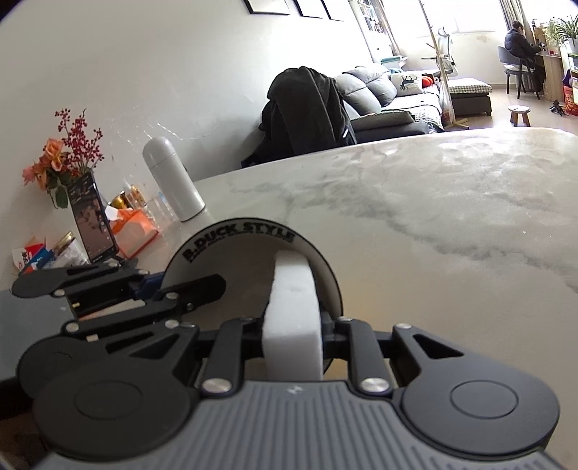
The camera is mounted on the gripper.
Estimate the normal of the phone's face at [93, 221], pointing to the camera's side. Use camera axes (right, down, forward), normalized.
(0.11, 0.08, -0.99)
